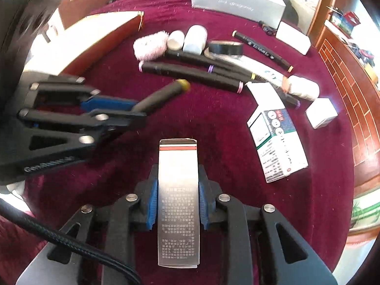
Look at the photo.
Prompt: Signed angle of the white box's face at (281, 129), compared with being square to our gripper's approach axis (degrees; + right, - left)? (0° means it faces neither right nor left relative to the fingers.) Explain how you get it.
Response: Normal (right, down, forward): x=0.02, y=-0.42, z=-0.91
Fingers: x=-0.08, y=-0.32, z=0.94
Result: -4

